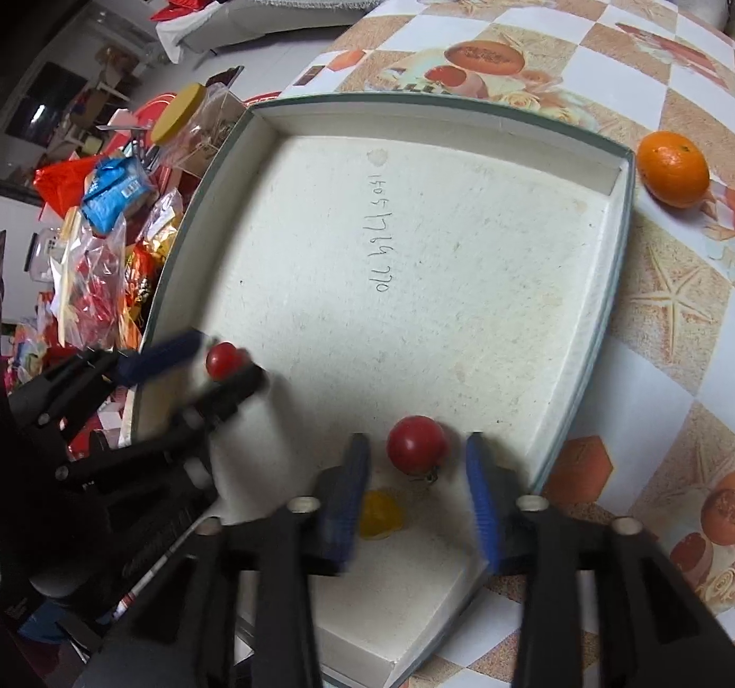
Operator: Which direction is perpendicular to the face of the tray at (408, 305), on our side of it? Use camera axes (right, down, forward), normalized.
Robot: [-0.38, -0.09, -0.92]
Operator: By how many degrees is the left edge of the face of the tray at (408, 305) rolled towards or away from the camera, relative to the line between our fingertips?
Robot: Away from the camera by 14°
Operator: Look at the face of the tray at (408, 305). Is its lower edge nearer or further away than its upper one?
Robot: Nearer
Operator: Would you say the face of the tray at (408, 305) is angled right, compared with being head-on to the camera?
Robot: No
